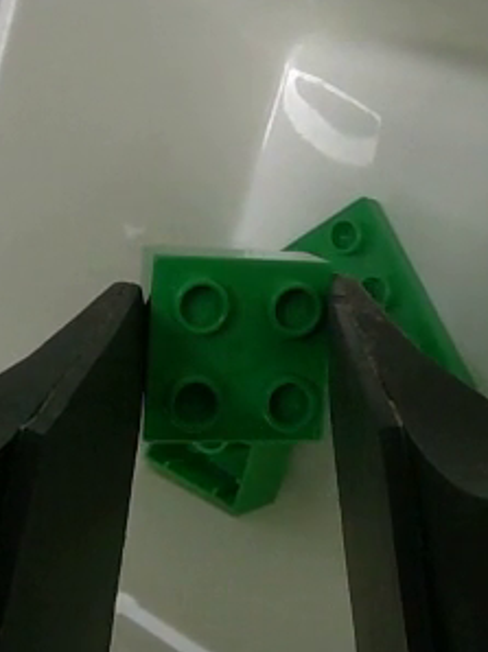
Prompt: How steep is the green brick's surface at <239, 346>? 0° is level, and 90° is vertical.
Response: 39 degrees

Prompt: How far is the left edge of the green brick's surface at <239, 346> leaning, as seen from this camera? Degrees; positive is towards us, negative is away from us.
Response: 6

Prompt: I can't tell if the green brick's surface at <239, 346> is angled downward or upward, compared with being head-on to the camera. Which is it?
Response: down

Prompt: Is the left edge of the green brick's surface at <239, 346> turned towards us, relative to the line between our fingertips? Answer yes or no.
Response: yes

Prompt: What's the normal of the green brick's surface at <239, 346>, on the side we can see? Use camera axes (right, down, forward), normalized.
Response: (0.11, 0.17, -0.98)

